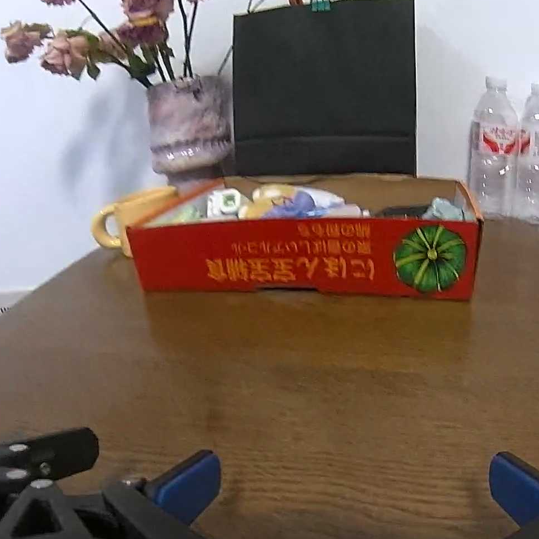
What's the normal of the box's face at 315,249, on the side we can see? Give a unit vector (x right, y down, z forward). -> [-0.31, 0.43, -0.85]
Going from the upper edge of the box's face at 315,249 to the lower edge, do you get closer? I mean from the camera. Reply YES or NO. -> NO
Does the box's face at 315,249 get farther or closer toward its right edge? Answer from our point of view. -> Closer.
